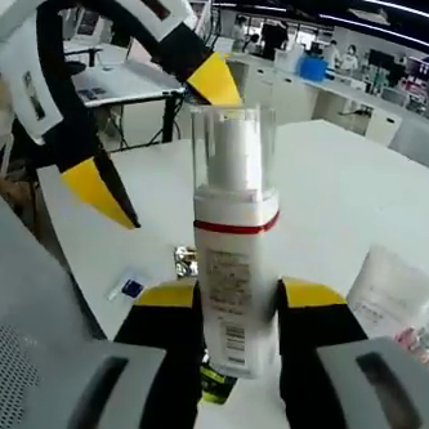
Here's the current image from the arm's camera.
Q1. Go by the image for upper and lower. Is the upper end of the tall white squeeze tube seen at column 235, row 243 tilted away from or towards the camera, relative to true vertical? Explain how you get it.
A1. Ends: upper column 230, row 106; lower column 243, row 378
Axis, lower to upper (right, down, forward): [-0.06, -0.95, -0.31]
Up: [0.14, -0.78, -0.61]
Result: away

